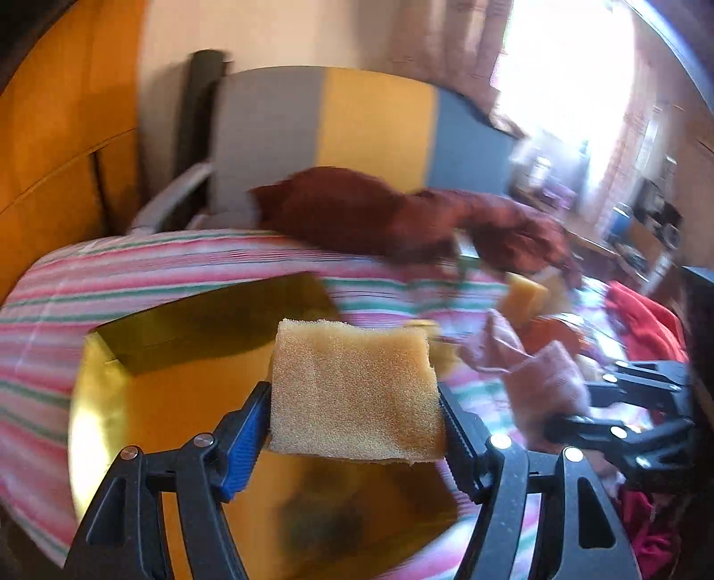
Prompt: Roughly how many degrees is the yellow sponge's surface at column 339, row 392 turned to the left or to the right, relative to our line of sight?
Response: To the right by 5°

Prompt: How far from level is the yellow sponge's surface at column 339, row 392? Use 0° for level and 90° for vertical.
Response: 9°

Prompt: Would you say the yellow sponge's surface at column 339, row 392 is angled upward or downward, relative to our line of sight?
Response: Upward

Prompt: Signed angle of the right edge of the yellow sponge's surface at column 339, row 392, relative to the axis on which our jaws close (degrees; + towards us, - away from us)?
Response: -6

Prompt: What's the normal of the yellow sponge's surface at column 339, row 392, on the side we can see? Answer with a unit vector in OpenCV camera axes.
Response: (0.13, -0.63, -0.77)

